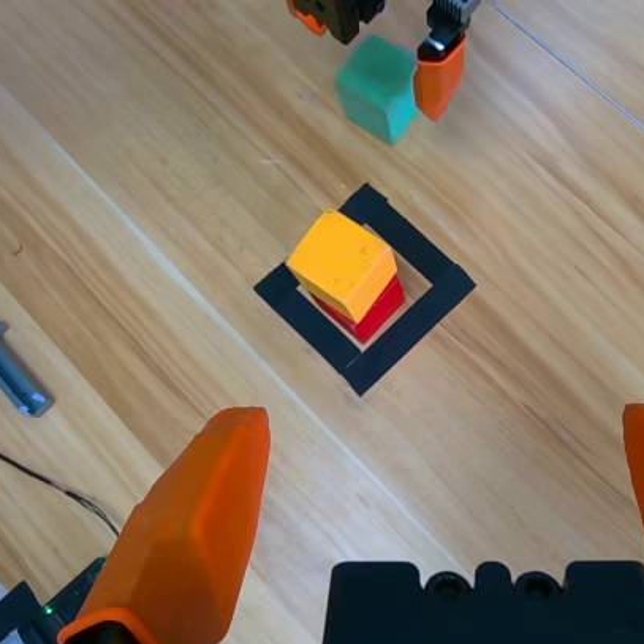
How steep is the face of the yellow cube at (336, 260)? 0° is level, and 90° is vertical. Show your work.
Normal (right, down, forward): [-0.20, -0.28, -0.94]
Up: [-0.21, -0.28, -0.94]
Result: 1 degree
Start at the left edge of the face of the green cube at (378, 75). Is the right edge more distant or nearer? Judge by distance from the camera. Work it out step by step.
Normal (right, down, forward): [-0.21, -0.28, -0.94]
Result: nearer
